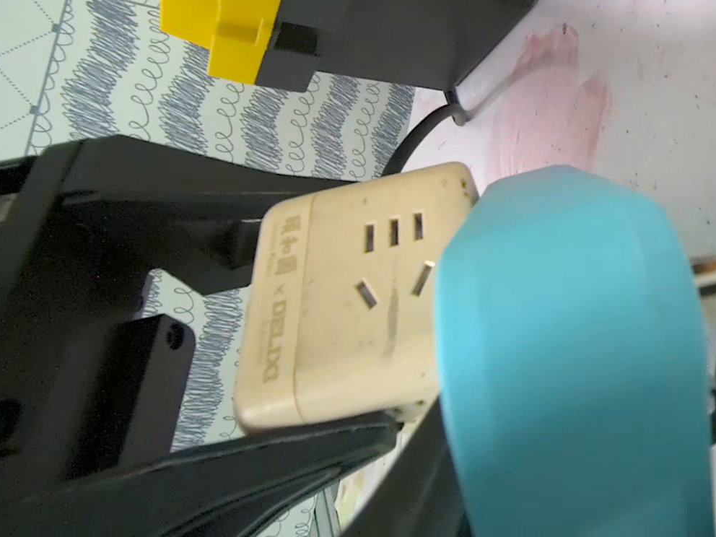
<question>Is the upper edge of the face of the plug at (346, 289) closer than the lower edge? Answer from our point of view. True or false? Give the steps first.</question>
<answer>Normal (right, down, forward): (-0.38, -0.38, -0.85)
Result: False.</answer>
